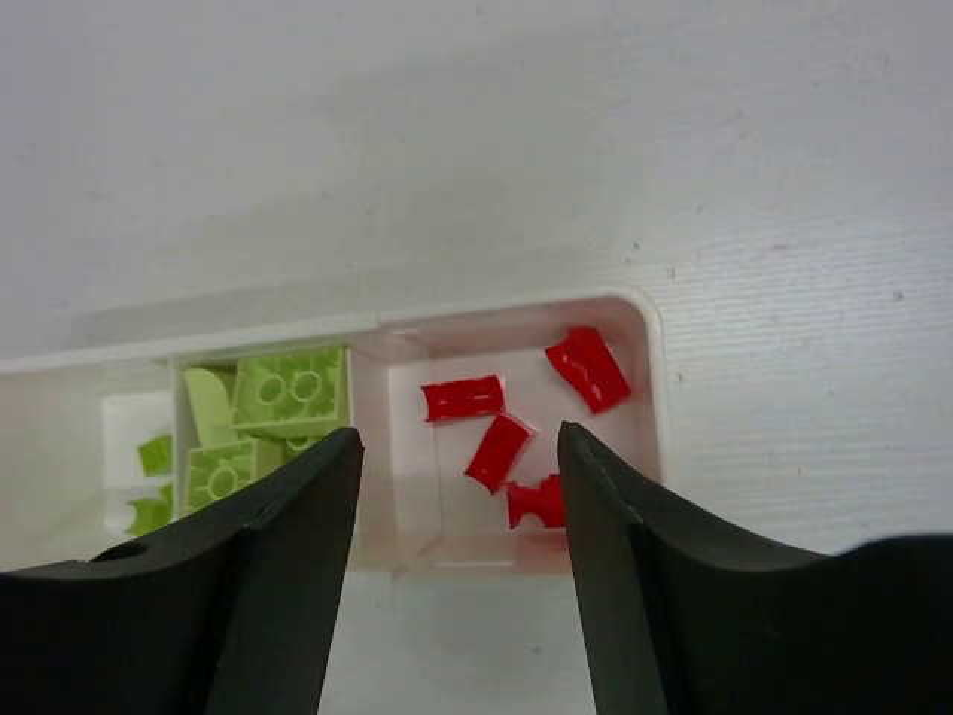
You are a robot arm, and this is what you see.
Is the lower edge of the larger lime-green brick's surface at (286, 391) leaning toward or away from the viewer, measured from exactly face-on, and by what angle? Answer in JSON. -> {"direction": "toward", "degrees": 17}
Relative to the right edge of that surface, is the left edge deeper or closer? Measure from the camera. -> deeper
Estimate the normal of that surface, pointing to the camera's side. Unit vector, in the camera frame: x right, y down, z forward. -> (-0.21, -0.30, -0.93)
